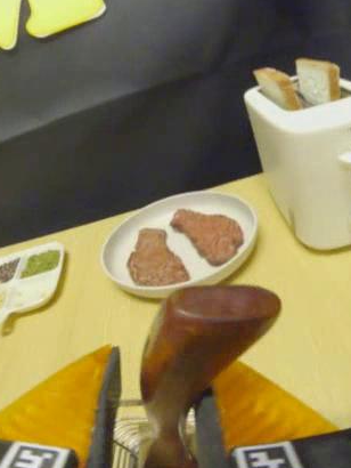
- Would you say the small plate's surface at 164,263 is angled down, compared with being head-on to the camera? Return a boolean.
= False
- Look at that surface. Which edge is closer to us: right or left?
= The right edge.
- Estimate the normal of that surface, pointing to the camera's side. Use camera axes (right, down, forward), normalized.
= x=-0.32, y=-0.75, z=-0.58
